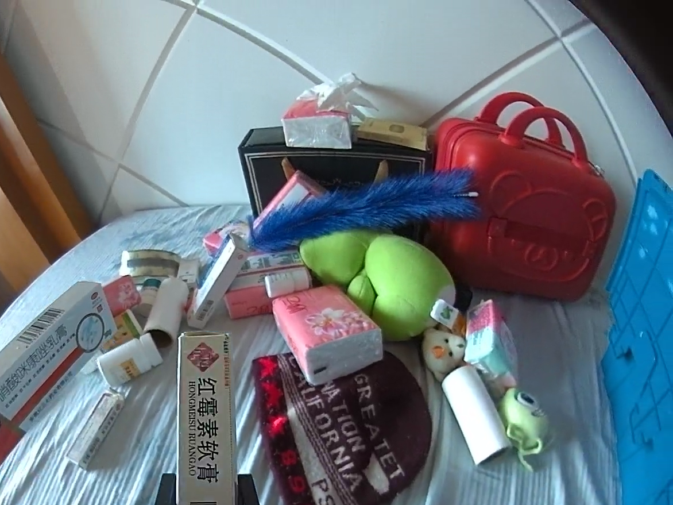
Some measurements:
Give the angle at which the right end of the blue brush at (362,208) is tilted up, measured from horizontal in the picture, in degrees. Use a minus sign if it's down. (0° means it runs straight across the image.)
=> 12
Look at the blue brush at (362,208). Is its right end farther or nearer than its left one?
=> Nearer
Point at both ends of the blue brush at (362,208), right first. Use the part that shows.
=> (477,190) and (247,238)
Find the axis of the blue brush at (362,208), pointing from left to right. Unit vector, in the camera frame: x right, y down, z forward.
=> x=0.94, y=-0.21, z=-0.27
